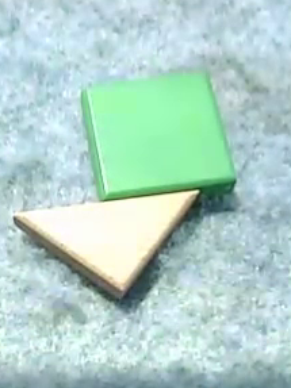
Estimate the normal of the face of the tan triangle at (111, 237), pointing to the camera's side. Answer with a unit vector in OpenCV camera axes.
(0.14, -0.47, -0.87)
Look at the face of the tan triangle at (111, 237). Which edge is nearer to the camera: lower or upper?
The lower edge
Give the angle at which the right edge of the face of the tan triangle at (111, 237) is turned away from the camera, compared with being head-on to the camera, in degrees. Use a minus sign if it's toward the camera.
6
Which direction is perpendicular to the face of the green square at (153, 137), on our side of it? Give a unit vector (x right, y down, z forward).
(0.11, -0.46, -0.88)
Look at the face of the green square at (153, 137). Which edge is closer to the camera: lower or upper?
The lower edge
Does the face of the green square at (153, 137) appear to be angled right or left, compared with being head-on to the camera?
Right
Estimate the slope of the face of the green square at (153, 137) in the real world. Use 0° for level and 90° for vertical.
0°
